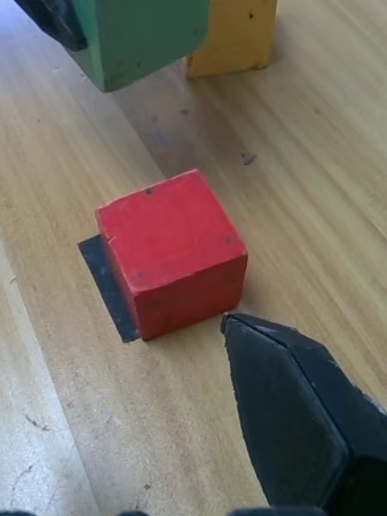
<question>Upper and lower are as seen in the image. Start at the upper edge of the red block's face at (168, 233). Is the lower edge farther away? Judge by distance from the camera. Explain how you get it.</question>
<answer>Normal (right, down, forward): [0.02, -0.52, -0.86]
Result: Nope.</answer>
